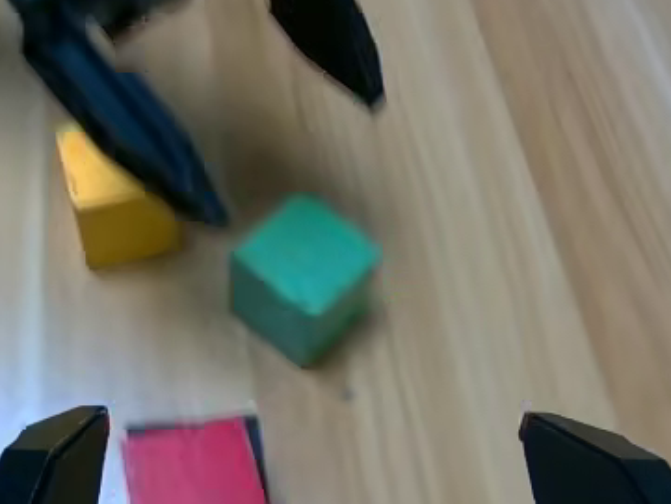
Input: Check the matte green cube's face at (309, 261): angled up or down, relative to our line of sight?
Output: Up
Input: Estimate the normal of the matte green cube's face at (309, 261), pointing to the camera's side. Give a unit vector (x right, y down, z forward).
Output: [0.15, -0.60, -0.79]
